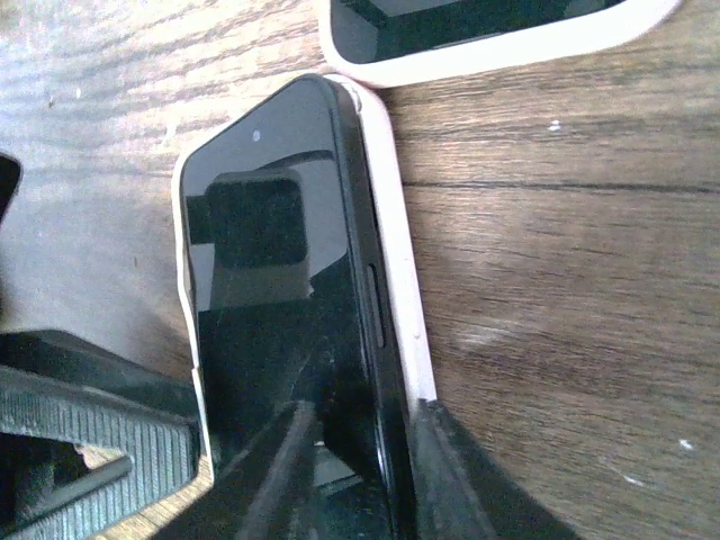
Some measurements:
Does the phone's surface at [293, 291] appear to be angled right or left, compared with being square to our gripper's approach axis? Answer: left
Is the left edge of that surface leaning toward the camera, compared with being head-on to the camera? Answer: no
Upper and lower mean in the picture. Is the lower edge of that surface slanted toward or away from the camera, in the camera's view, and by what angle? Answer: away from the camera by 3 degrees
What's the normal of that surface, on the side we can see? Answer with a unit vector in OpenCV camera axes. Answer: x=-0.64, y=0.00, z=-0.77
